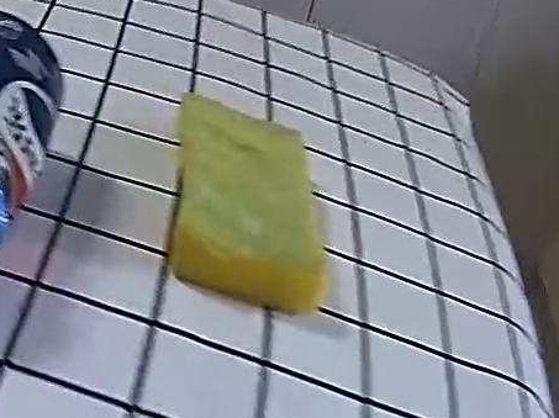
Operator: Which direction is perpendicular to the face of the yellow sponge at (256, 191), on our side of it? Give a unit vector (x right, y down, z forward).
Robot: [0.38, -0.74, -0.56]
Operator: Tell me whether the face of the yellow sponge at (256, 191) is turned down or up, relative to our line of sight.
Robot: Up
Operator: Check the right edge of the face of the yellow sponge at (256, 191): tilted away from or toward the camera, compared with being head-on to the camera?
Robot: Away
